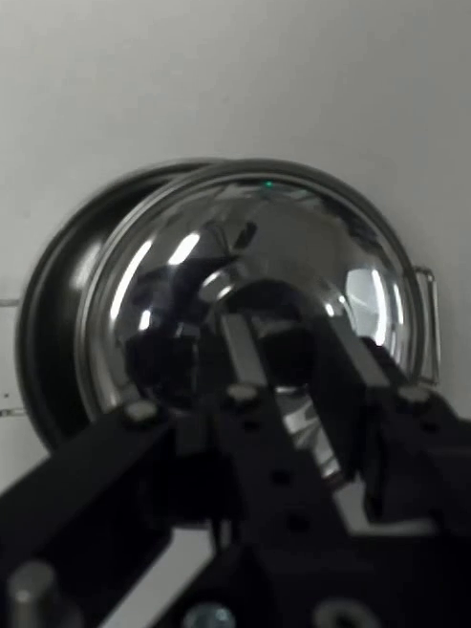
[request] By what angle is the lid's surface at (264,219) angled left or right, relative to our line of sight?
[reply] 14° right
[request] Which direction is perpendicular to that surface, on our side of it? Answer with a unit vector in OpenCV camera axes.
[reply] [0.21, 0.05, -0.98]
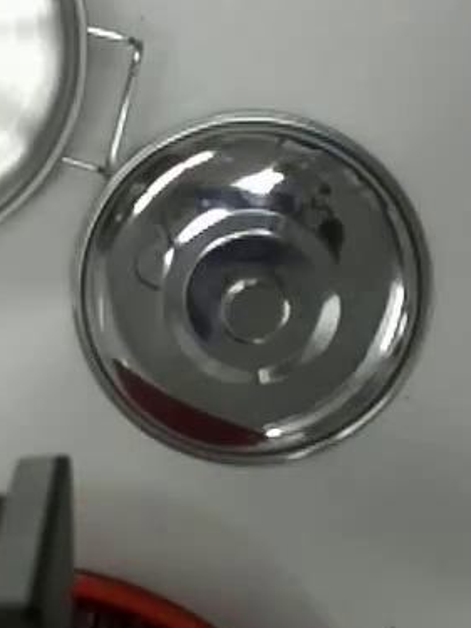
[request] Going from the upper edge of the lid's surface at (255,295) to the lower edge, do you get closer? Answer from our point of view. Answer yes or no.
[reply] No
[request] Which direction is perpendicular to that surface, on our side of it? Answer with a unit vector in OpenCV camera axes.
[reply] [0.03, 0.16, -0.99]
